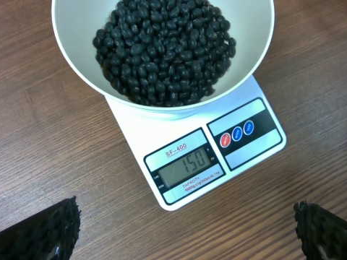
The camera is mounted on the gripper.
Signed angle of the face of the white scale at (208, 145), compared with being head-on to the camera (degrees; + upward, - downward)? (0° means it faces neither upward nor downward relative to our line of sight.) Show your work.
Normal (right, down, forward): x=0.02, y=-0.09, z=-1.00
Result: 1

